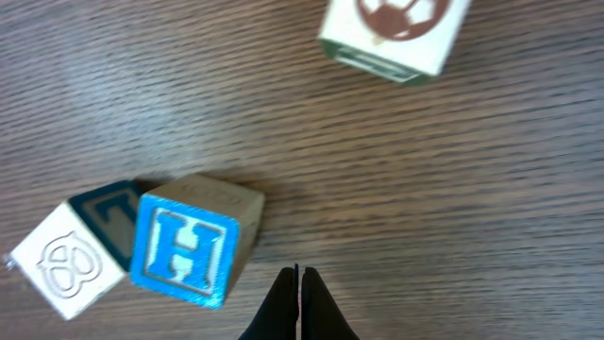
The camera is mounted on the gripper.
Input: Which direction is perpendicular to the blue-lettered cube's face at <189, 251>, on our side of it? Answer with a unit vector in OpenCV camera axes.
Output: x=-0.10, y=0.16, z=-0.98
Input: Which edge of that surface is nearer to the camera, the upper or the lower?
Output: Upper
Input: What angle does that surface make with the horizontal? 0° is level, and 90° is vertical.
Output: 3°
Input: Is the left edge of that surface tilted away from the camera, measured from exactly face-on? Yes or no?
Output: Yes
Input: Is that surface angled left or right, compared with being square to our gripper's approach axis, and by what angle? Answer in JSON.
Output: {"direction": "left", "degrees": 6}
